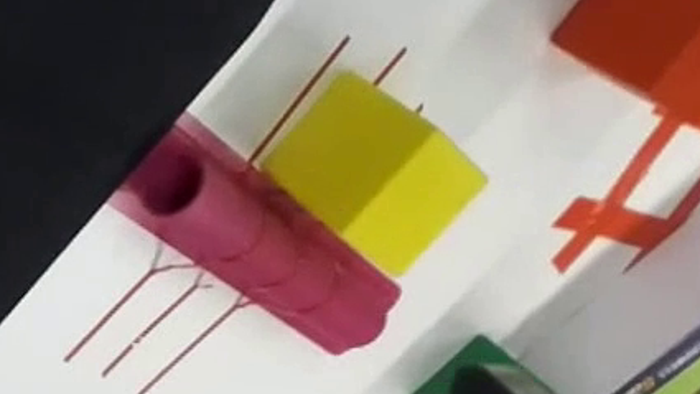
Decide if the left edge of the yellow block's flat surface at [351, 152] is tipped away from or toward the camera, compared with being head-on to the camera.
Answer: Away.
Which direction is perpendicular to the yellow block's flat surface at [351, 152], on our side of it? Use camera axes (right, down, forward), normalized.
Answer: x=-0.43, y=-0.35, z=-0.83
